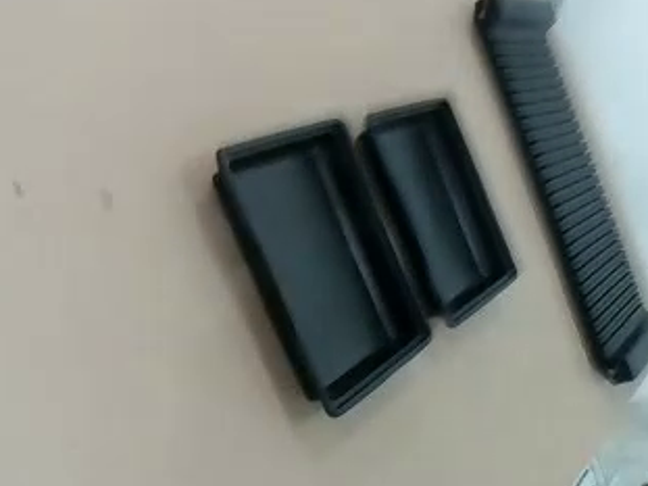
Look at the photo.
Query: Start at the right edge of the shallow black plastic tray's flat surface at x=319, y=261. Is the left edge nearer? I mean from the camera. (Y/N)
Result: Y
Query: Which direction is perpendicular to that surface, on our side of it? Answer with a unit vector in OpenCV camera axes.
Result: x=0.69, y=-0.26, z=-0.68
